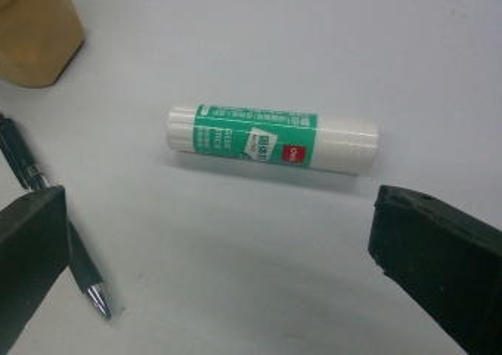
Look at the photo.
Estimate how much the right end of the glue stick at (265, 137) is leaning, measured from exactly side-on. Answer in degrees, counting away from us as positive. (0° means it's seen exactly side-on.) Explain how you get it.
Ends: right (375, 149); left (167, 125)
Axis, left to right (right, down, forward): x=0.99, y=0.15, z=-0.07
Result: -3

